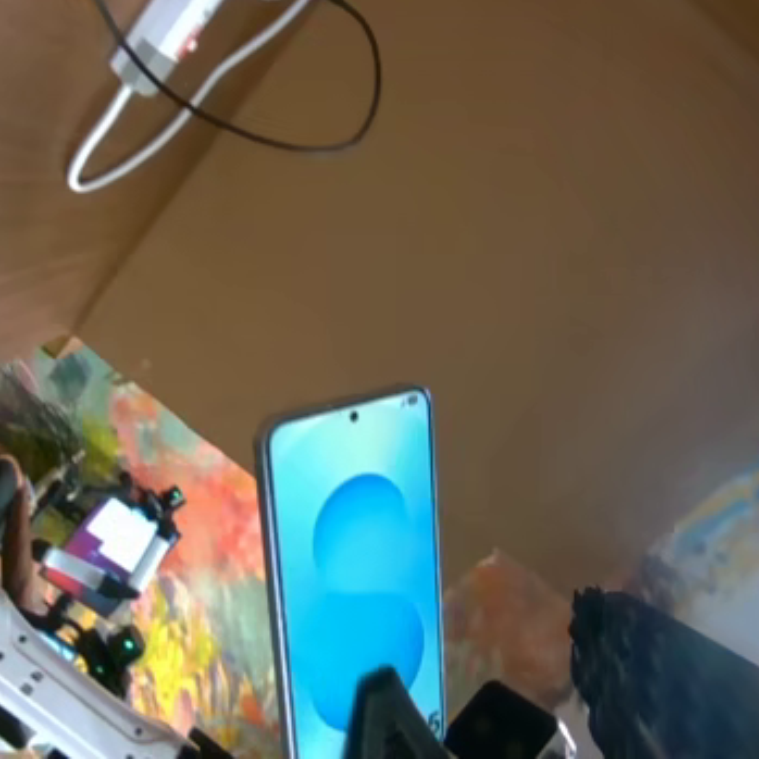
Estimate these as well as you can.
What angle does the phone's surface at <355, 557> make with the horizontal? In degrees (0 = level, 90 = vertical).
65 degrees.
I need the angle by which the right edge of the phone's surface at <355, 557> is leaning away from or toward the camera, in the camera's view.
41 degrees away from the camera.
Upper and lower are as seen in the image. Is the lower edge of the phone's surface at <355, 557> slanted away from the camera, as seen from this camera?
Yes.
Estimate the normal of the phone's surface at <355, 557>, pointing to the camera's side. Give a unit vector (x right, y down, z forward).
[0.65, 0.13, -0.75]
